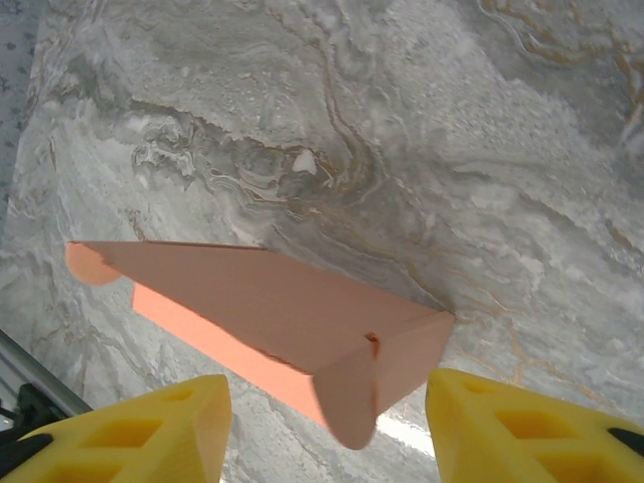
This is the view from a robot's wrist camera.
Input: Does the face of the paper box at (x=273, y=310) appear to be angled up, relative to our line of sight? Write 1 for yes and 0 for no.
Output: 1
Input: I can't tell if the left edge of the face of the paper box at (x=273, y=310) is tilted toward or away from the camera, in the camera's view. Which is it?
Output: toward the camera
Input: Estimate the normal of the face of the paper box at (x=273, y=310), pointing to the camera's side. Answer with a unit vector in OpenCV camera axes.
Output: (0.22, -0.97, -0.11)
